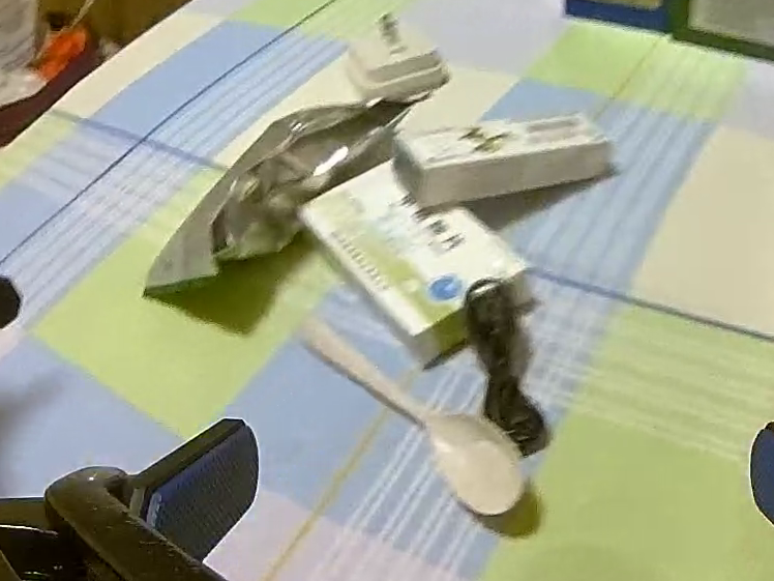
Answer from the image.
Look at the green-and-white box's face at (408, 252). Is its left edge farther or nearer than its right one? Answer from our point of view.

farther

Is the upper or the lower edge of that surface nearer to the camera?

lower

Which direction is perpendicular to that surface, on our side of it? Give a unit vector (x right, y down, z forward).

(-0.15, -0.67, -0.73)

